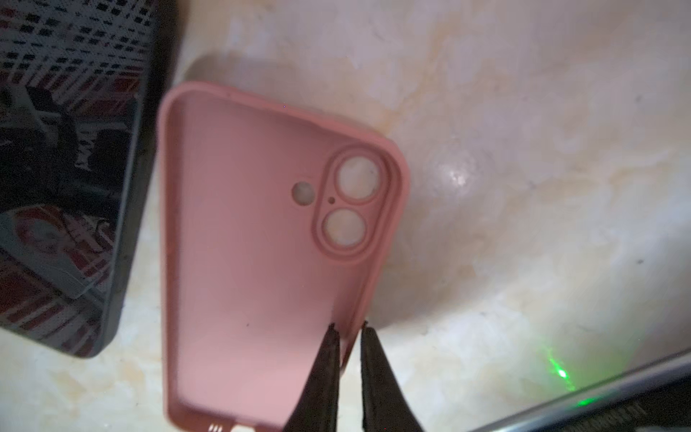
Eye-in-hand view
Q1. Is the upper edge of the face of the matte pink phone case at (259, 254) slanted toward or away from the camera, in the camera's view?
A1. toward

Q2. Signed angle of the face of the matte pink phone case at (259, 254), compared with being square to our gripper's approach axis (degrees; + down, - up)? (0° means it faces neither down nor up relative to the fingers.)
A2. -6

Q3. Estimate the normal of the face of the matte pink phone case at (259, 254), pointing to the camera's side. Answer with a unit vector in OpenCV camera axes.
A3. x=-0.05, y=0.38, z=-0.93

